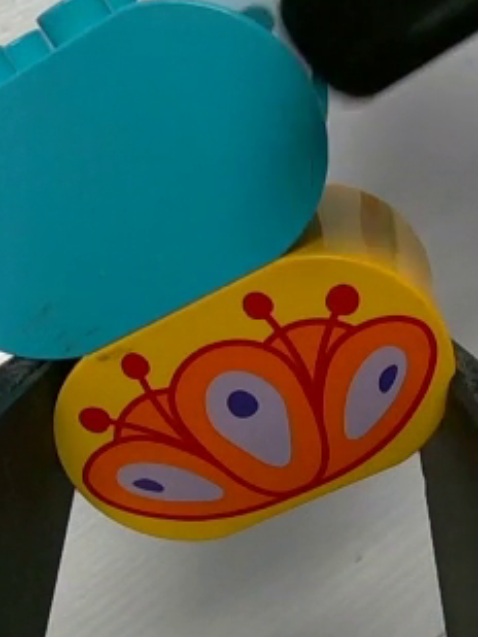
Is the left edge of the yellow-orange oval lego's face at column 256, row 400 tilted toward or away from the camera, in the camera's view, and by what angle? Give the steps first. Normal (right, down, forward): x=-0.02, y=0.52, z=-0.85
Result: 0°
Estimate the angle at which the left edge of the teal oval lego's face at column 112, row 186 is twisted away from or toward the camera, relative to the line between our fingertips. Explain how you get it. Normal (right, down, forward): x=-0.06, y=0.47, z=-0.88
Line between the fingertips: x=1.00, y=0.00, z=-0.06
Result: 0°
